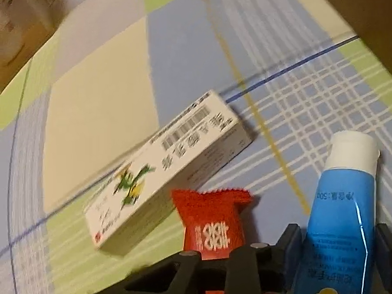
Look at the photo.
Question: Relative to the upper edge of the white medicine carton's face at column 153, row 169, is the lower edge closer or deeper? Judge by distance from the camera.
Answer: closer

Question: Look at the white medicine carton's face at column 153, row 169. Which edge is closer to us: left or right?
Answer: the right edge

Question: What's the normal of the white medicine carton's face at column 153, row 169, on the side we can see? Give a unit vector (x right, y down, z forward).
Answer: (-0.45, -0.47, -0.76)

